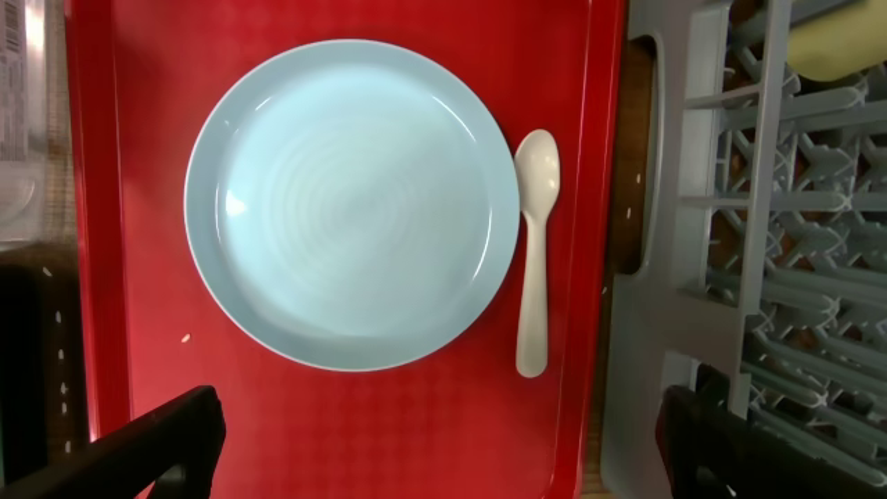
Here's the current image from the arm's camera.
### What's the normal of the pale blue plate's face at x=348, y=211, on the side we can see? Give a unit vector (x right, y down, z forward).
x=0.16, y=0.13, z=-0.98

